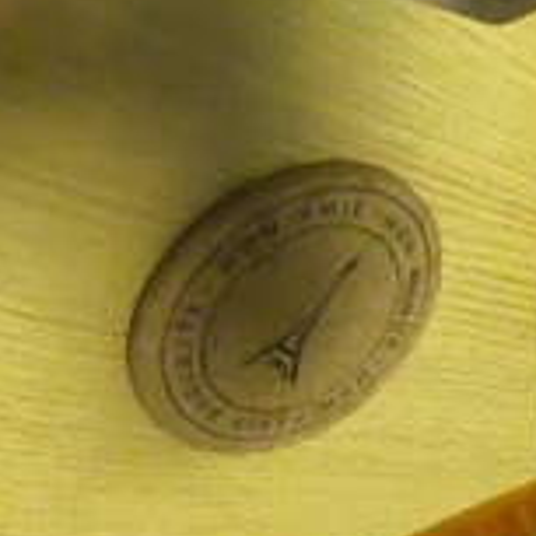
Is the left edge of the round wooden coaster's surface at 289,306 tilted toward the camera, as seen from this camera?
yes

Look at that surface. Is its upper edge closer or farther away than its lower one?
closer

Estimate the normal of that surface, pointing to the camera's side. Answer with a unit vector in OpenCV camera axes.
x=0.54, y=0.46, z=-0.71

